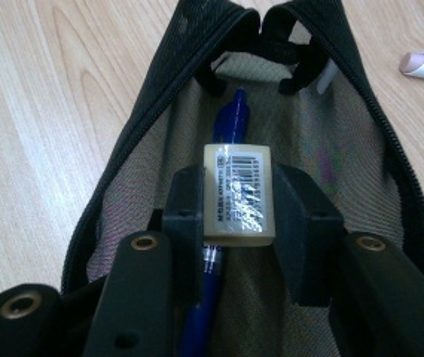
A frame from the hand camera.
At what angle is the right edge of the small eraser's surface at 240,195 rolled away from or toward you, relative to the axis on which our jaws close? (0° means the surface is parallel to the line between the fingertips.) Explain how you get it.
Normal (right, down, forward): (0.01, -0.32, -0.95)
Line between the fingertips: (1.00, 0.01, 0.02)
Result: toward by 1°
